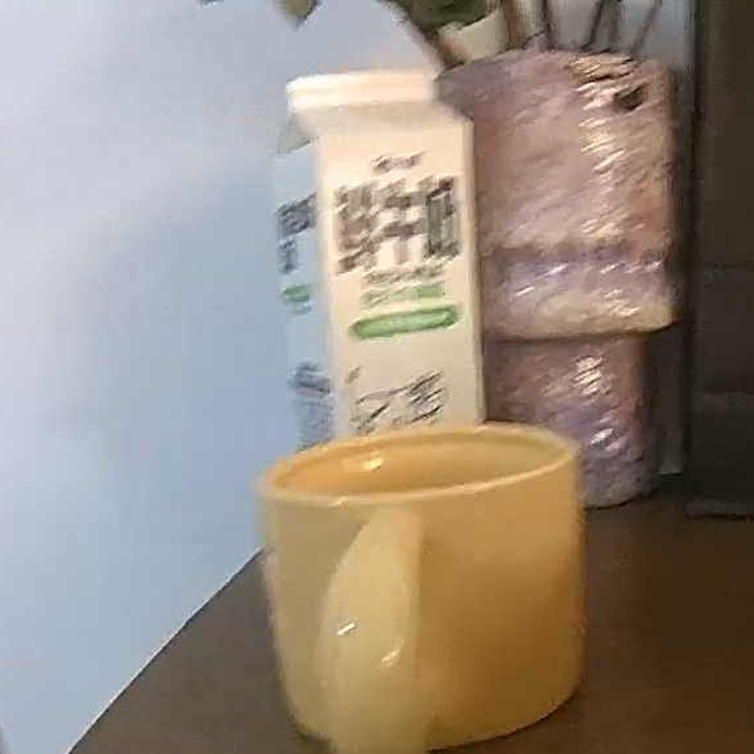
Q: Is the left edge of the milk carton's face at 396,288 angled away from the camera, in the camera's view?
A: no
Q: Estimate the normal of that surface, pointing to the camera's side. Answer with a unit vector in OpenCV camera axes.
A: x=0.35, y=0.06, z=-0.93
